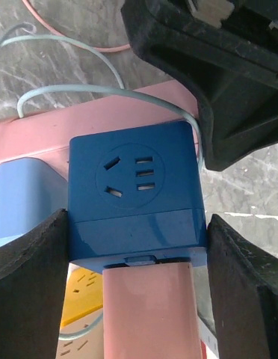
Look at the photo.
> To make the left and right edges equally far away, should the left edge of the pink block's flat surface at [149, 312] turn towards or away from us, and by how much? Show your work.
Normal (right, down, forward): x=-0.10, y=-0.14, z=-0.98
Result: Turn it towards us by 4°.
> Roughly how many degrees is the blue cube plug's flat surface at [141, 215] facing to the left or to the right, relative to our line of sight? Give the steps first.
Normal (right, down, forward): x=-0.17, y=-0.37, z=-0.91
Result: To the left by 10°.
